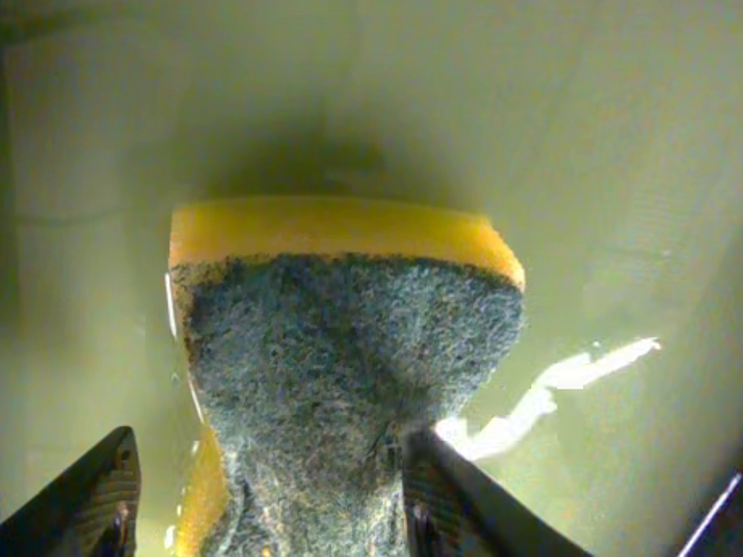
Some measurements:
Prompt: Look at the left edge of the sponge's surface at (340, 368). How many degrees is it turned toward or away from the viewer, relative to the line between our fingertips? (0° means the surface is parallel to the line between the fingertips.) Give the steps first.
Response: Normal (right, down, forward): x=0.21, y=0.43, z=-0.88
Line between the fingertips: x=0.98, y=0.01, z=0.18
Result: Toward the viewer by 3 degrees.

